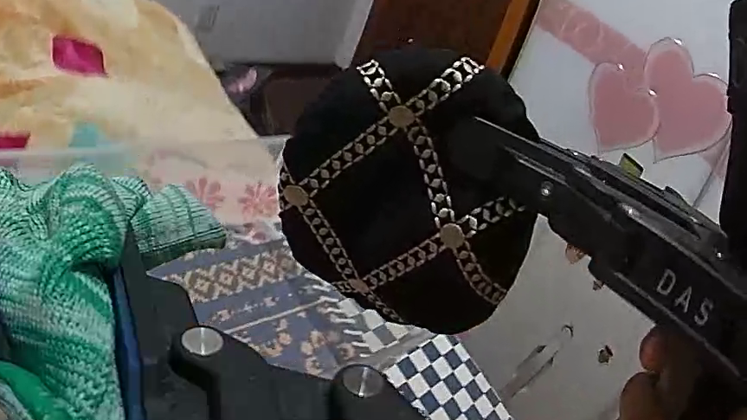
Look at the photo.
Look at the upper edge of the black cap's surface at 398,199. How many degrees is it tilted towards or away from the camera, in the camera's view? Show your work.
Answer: Normal (right, down, forward): [-0.13, 0.21, -0.97]
Result: 11° towards.
